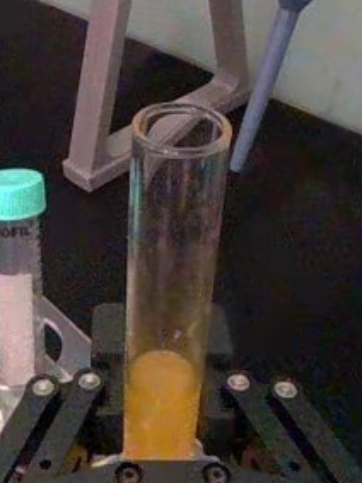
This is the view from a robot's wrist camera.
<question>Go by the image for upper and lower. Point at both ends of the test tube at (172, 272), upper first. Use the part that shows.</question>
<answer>(182, 102) and (160, 461)</answer>
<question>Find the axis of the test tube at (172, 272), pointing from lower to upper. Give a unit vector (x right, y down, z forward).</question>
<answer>(0.06, -0.81, -0.58)</answer>
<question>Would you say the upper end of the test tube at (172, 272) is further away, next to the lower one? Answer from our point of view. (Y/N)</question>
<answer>N</answer>
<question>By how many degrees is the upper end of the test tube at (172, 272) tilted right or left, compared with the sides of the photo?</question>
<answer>right by 4°</answer>
